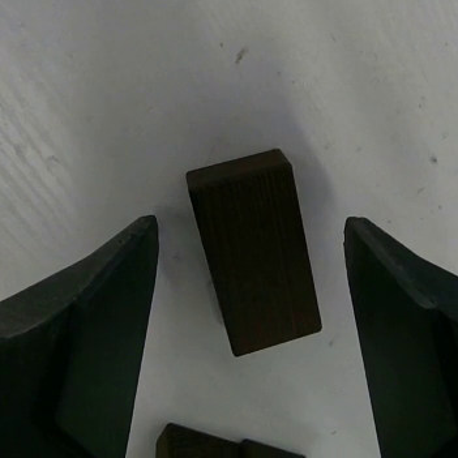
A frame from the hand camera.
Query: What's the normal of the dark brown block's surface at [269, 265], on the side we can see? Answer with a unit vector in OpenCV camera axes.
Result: (0.18, 0.43, -0.88)
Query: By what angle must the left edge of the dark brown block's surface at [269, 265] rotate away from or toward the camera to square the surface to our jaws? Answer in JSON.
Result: {"turn": "away", "degrees": 14}
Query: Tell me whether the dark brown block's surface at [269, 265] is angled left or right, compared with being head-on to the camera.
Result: Right
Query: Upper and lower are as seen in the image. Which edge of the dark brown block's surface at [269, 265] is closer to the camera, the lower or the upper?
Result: The upper edge
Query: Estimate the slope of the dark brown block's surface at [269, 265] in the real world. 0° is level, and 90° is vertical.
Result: 3 degrees
